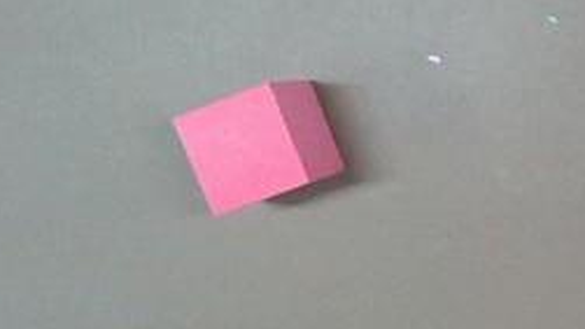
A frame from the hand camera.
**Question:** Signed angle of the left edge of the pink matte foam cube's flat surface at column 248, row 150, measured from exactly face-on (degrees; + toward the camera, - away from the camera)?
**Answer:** -25

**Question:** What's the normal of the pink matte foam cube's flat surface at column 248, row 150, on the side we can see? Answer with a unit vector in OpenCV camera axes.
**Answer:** [-0.39, 0.11, -0.92]

